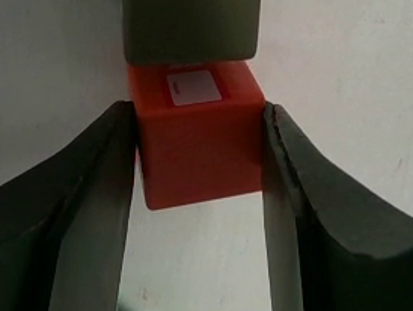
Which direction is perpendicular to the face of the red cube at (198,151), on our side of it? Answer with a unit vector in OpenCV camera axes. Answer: [0.21, 0.58, -0.79]
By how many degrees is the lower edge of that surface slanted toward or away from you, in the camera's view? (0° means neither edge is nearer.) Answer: away from me by 36°
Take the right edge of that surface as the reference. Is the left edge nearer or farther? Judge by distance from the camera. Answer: nearer
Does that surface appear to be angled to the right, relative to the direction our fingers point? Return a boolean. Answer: true
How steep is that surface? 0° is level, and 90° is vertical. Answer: 2°
